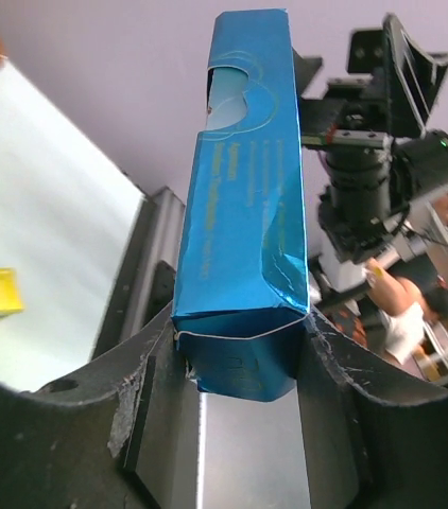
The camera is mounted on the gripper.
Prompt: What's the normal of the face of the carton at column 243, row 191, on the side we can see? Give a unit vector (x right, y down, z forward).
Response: x=-0.09, y=-0.58, z=-0.81

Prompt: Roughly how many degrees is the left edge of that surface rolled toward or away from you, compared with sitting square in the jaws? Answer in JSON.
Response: {"direction": "away", "degrees": 2}

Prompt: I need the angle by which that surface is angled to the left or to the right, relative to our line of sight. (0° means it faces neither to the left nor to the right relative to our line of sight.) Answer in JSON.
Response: {"direction": "left", "degrees": 4}

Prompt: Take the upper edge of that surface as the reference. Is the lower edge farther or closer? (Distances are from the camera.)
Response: closer

